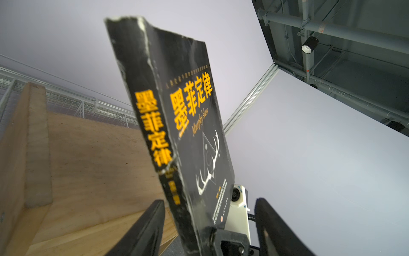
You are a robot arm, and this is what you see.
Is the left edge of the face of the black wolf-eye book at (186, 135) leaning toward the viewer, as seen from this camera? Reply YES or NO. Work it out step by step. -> Normal (right, down, forward): (0.94, -0.06, -0.33)
Result: YES
